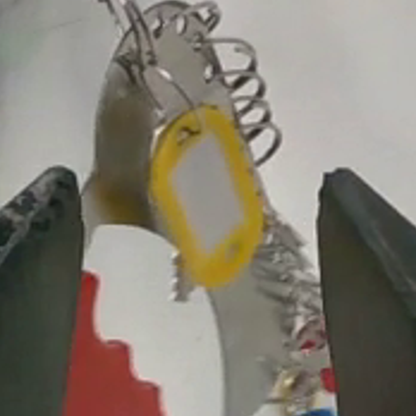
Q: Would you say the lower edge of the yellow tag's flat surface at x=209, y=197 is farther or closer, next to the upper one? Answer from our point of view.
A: Farther
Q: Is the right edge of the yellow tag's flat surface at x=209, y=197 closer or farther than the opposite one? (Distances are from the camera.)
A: Farther
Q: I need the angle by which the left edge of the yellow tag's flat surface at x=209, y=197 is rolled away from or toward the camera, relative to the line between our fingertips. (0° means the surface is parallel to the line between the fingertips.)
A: Toward by 34°
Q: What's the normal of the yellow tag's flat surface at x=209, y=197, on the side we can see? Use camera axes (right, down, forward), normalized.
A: [0.56, 0.43, -0.71]
